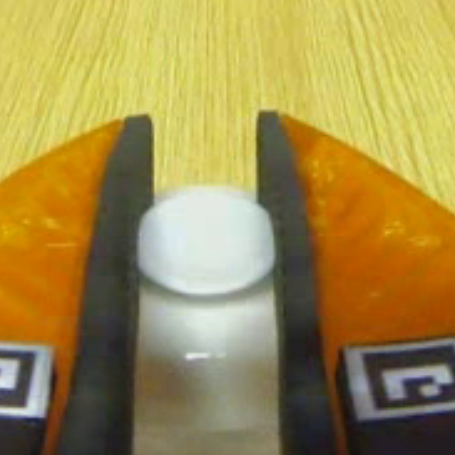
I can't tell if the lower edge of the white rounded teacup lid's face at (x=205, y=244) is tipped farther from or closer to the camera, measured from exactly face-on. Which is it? closer to the camera
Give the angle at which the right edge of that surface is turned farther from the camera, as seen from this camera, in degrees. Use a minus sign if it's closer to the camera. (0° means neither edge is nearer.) -3
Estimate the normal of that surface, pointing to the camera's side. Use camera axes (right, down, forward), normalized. x=-0.02, y=-0.62, z=-0.79
